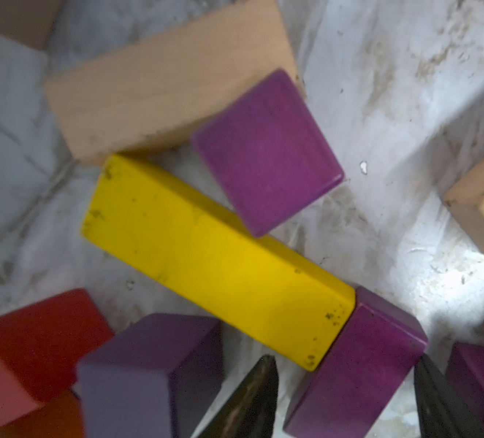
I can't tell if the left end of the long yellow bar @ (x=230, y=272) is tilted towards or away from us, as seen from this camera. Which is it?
away
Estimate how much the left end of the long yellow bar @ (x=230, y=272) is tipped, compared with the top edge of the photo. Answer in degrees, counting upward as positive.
31
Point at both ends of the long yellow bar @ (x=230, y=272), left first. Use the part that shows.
(x=83, y=183) and (x=340, y=337)
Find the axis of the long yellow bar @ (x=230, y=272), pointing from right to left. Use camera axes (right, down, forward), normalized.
(-0.82, -0.52, 0.24)
